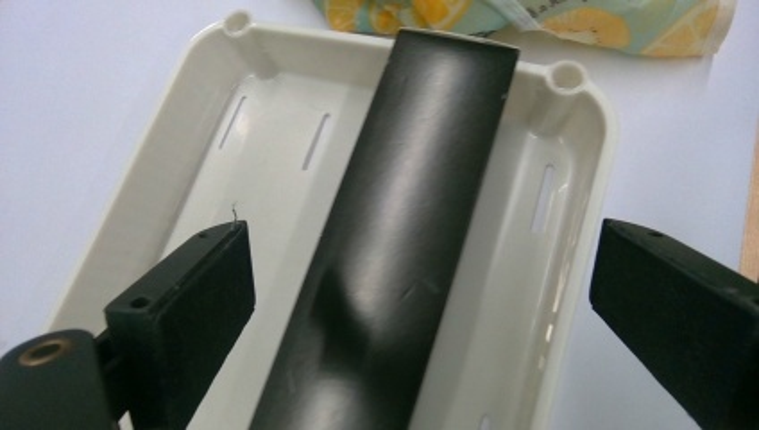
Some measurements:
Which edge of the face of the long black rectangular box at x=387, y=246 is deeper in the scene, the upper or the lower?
Upper.
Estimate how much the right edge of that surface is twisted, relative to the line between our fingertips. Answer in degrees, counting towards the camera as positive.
10
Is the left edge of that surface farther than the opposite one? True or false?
True.
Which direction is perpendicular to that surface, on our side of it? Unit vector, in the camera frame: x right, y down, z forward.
(-0.17, -0.25, -0.95)
